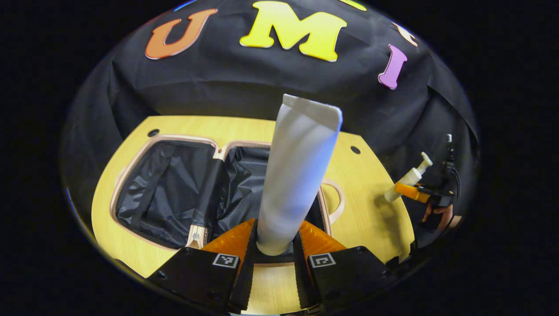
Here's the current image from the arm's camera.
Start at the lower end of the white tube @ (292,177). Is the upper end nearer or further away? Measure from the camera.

Nearer.

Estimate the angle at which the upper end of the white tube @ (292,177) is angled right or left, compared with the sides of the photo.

Right by 16°.

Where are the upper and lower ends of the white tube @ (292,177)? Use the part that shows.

(311,98) and (267,254)

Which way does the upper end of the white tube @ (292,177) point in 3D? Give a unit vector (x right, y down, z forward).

x=0.17, y=-0.92, z=-0.34

